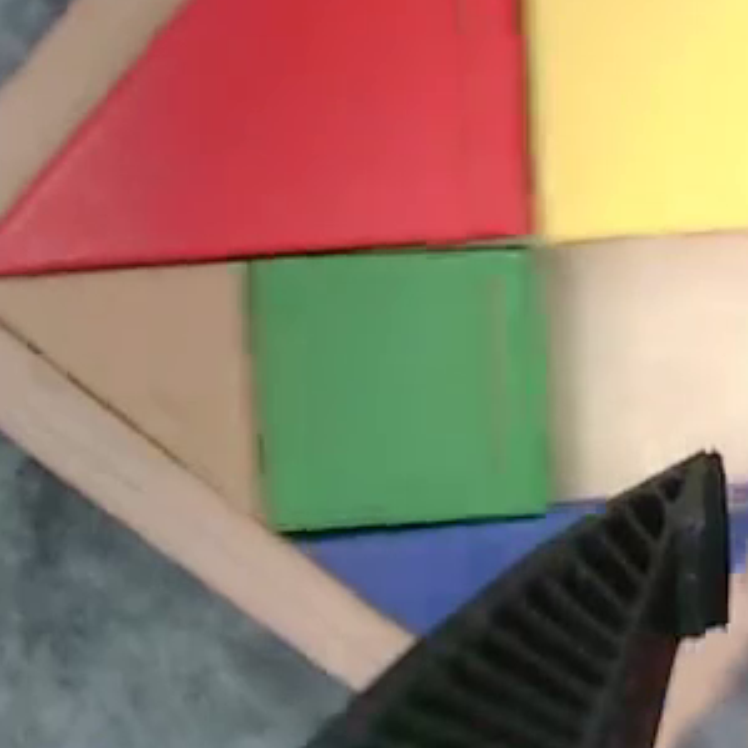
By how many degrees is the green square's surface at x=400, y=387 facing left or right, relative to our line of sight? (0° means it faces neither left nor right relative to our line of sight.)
13 degrees left.
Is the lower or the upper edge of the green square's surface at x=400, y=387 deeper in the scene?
Lower.
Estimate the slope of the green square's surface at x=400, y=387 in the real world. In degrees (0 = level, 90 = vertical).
1 degree.
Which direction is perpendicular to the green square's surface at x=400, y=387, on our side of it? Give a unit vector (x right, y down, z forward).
(-0.24, 0.16, -0.96)
